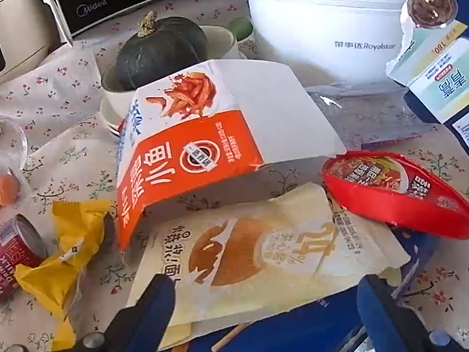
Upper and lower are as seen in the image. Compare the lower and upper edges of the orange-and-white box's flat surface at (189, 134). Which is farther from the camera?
upper
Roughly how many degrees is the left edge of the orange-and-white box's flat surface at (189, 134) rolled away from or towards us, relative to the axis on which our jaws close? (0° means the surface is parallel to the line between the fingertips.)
away by 6°
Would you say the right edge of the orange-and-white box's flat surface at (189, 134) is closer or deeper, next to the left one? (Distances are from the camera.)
closer
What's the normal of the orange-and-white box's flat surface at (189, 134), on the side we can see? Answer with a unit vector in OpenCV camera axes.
(-0.18, -0.58, -0.80)
